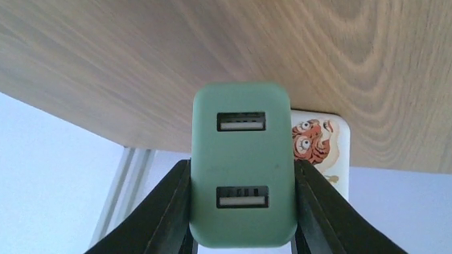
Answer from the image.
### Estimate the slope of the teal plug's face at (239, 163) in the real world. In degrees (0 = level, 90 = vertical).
83°.

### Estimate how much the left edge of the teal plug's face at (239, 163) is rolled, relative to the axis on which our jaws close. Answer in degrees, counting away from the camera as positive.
1

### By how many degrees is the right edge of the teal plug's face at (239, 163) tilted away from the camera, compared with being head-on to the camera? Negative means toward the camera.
-2

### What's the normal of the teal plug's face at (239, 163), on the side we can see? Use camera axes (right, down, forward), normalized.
[-0.08, -0.18, -0.98]

